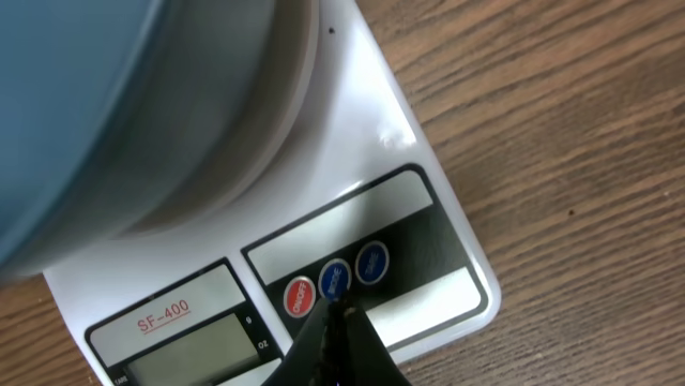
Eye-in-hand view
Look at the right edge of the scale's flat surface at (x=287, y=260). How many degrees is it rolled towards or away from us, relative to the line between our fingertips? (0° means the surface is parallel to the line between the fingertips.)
6° towards us
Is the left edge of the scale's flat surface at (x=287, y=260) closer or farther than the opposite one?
farther
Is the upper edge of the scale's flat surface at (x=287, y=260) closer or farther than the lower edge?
closer
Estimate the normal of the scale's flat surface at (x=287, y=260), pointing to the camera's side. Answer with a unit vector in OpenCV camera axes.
(-0.11, 0.11, -0.99)
